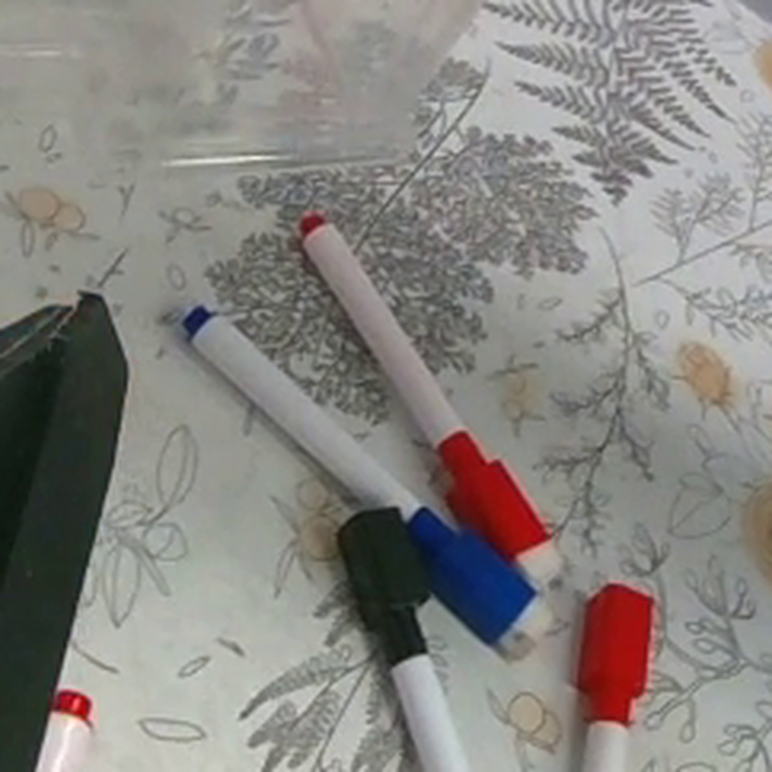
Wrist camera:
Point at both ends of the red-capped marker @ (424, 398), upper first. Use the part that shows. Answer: (306, 216) and (546, 586)
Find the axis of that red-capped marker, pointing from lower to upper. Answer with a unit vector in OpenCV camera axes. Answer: (-0.51, -0.79, 0.34)
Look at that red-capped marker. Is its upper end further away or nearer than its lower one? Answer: further away
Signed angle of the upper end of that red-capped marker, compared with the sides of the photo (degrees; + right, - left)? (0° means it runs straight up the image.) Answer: -33
